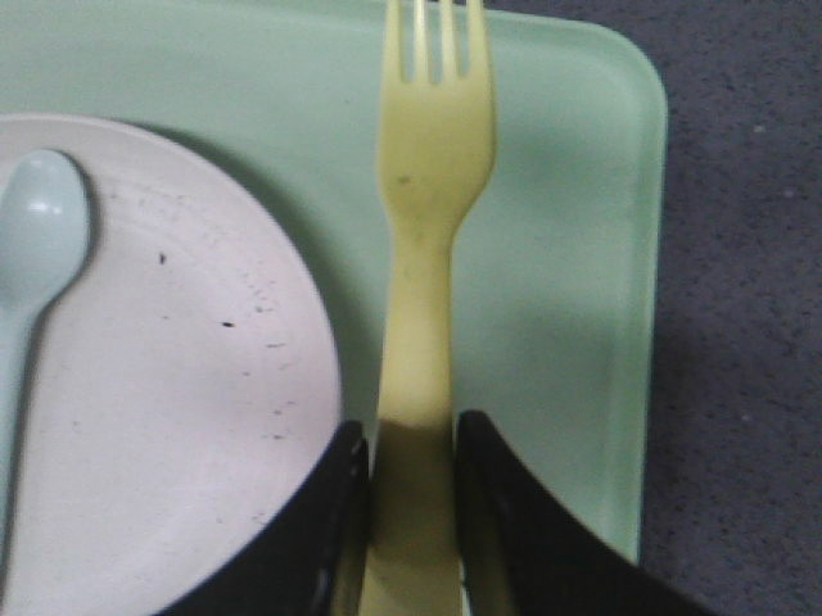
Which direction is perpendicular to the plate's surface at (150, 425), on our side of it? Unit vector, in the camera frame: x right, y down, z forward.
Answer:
[0.07, -0.12, -0.99]
